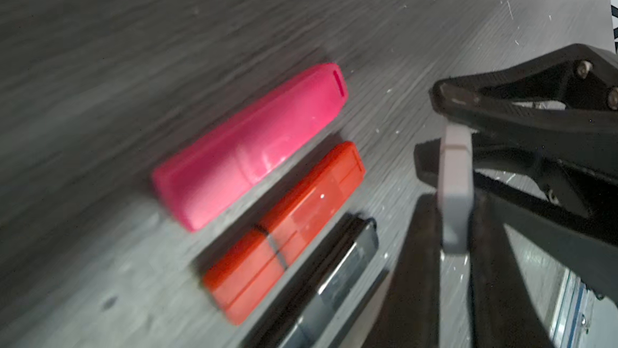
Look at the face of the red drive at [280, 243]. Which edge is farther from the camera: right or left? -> Right.
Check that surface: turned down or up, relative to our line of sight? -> Down.
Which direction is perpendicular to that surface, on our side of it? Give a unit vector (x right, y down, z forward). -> [0.60, 0.24, -0.76]
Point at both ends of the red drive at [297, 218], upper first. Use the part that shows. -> [360, 152] and [217, 304]
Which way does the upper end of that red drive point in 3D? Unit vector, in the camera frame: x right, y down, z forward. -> [0.70, -0.63, 0.34]
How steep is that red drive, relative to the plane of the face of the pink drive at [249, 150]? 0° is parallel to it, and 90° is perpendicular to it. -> 0 deg.
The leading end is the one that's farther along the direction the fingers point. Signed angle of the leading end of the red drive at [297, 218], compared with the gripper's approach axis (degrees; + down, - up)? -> -2
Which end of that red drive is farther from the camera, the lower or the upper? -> Upper.
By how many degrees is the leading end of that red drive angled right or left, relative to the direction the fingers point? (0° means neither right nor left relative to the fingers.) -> Right by 30 deg.
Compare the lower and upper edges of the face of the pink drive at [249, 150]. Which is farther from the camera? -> Lower.
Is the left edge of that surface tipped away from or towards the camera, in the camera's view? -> Towards.
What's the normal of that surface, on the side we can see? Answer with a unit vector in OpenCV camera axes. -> [0.58, 0.25, -0.77]
